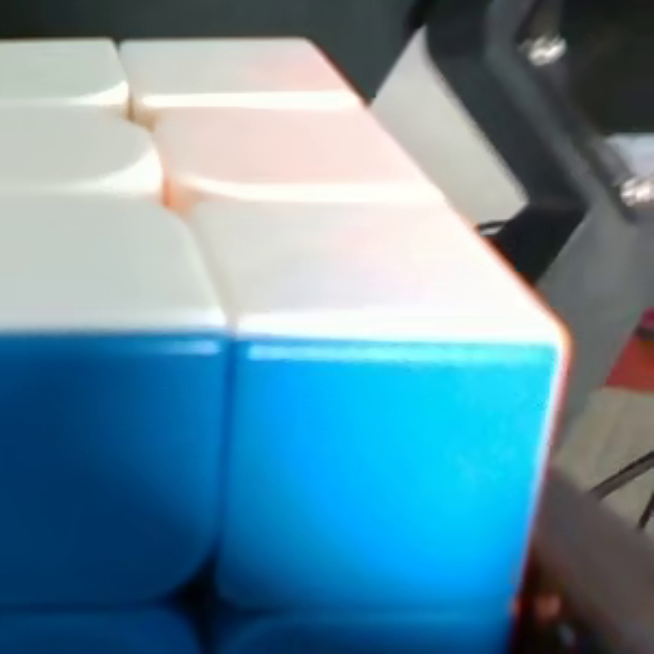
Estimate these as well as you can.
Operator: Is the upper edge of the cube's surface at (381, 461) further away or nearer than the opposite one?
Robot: nearer
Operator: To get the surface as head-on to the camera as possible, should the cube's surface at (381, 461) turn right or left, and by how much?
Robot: turn it 17° left
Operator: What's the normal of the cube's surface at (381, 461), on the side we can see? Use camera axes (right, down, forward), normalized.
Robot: x=0.23, y=0.44, z=-0.87
